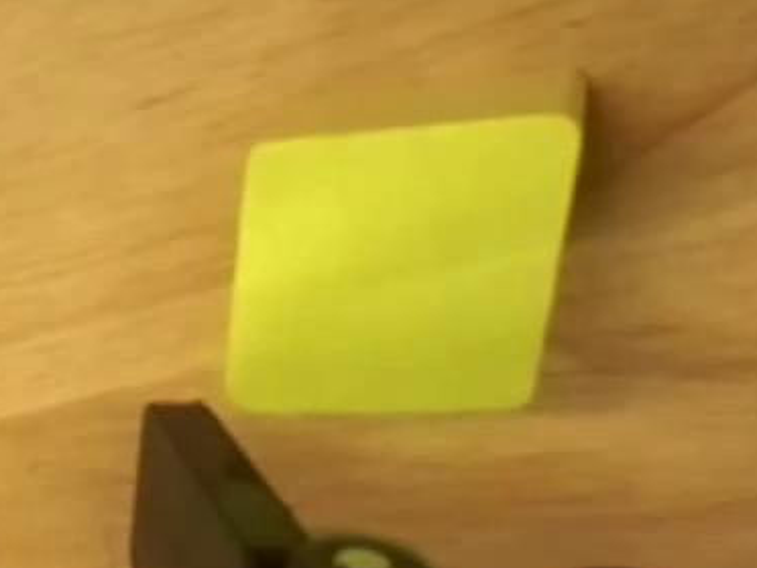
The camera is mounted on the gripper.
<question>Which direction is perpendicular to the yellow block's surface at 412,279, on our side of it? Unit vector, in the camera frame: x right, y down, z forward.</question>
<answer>[-0.18, 0.32, -0.93]</answer>
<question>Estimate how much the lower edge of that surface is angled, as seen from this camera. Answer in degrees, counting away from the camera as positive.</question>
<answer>19</answer>
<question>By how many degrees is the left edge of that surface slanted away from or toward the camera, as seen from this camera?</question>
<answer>10 deg away.</answer>
